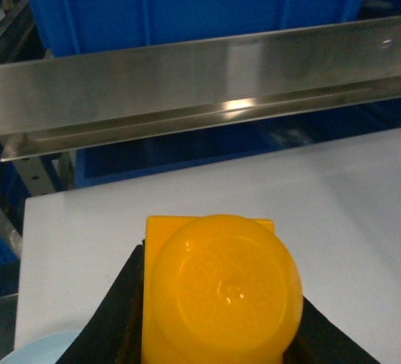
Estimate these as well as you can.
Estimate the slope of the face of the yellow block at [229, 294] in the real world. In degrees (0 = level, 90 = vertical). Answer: 23 degrees
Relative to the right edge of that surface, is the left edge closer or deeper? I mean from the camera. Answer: Closer
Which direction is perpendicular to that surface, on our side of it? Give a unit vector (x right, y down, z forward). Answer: [0.09, -0.32, -0.94]
